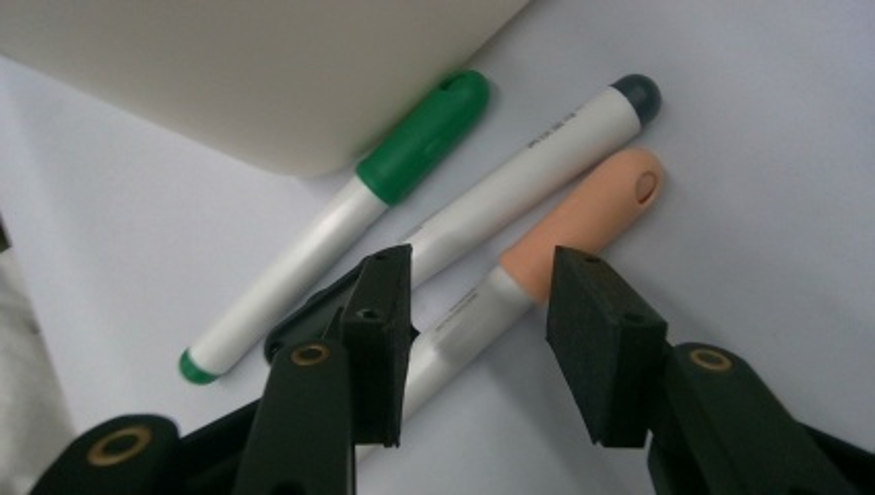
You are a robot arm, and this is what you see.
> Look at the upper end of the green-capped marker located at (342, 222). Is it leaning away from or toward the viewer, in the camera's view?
Toward
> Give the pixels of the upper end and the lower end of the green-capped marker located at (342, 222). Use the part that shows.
(482, 77) and (189, 381)
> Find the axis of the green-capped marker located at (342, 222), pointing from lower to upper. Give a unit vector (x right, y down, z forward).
x=0.71, y=-0.70, z=-0.13
